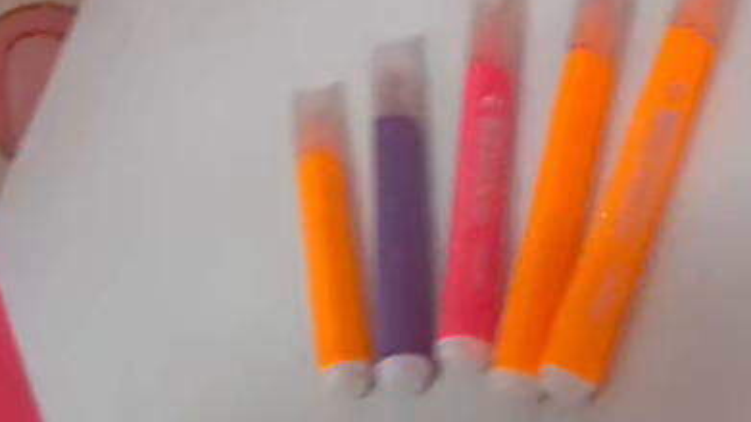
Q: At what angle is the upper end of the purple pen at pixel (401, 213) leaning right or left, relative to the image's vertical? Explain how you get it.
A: Ends: upper (396, 39); lower (406, 391)
Result: Left by 2°.
